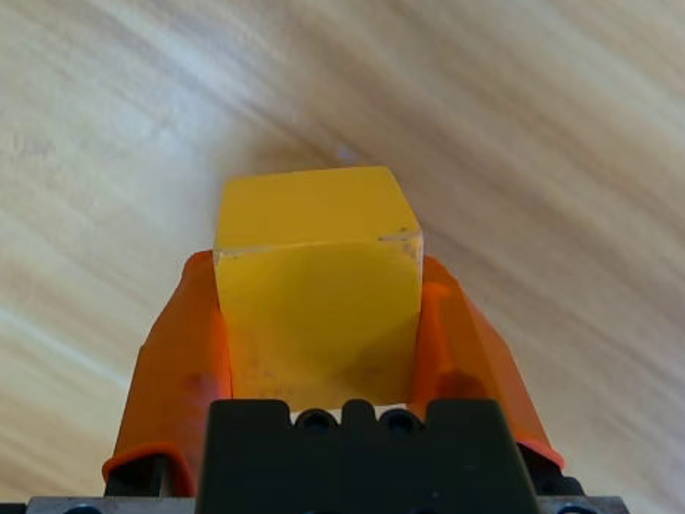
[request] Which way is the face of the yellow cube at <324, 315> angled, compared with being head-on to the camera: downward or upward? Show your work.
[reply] Normal (right, down, forward): [0.11, 0.46, -0.88]
Result: Downward
